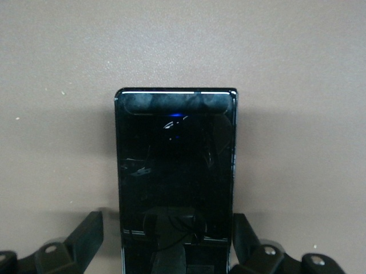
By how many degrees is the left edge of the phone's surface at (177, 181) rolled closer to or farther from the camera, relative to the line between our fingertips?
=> farther from the camera by 1 deg
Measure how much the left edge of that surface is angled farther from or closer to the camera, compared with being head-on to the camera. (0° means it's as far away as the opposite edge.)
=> farther from the camera by 2 deg
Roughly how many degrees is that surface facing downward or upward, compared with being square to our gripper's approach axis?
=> downward by 3 deg
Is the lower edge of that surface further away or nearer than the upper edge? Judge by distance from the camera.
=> further away
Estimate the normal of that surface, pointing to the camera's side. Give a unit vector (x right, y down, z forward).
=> (-0.02, 0.17, -0.99)
